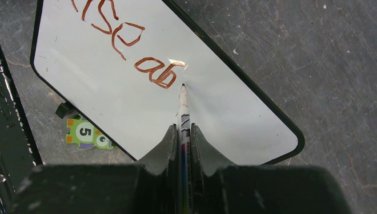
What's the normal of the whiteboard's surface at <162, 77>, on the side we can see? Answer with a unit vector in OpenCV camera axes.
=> x=-0.35, y=0.51, z=-0.79
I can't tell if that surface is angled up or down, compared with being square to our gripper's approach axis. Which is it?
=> Up.
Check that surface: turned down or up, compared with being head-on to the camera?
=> Down.
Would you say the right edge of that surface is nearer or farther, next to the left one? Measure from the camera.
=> Nearer.
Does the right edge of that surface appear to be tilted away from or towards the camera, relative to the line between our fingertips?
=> Towards.
